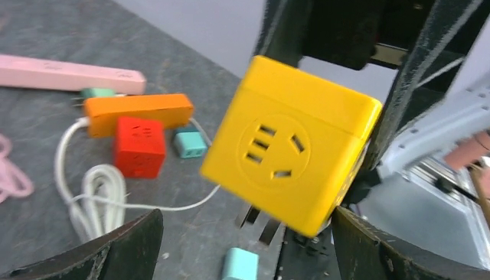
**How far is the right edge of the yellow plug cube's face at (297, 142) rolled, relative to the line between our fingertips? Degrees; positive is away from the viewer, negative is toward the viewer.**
-20

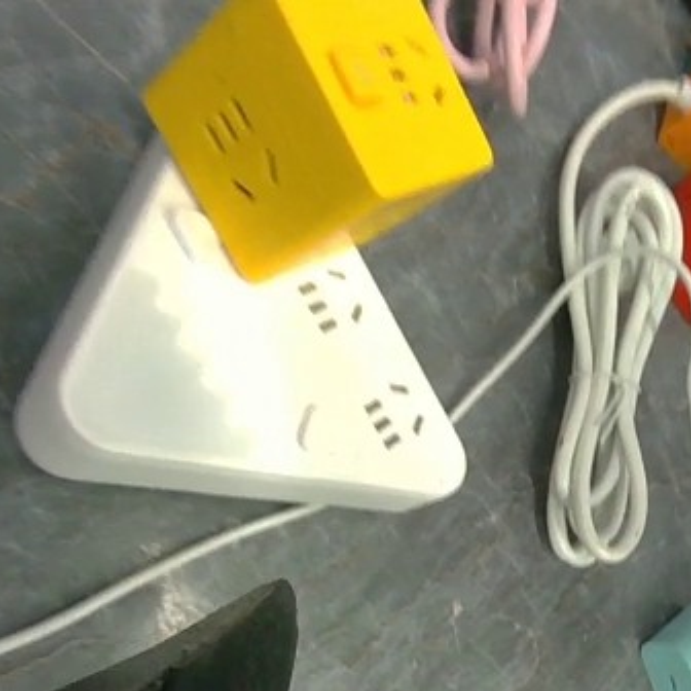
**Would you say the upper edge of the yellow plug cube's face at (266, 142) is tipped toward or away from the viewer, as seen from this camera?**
toward the viewer

